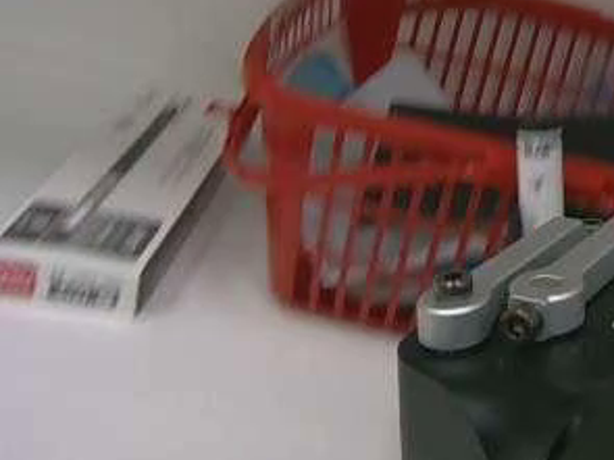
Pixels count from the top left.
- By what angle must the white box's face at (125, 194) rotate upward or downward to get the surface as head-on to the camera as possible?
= turn it 54 degrees downward
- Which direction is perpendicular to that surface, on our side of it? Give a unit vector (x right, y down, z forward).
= x=0.12, y=-0.78, z=-0.62
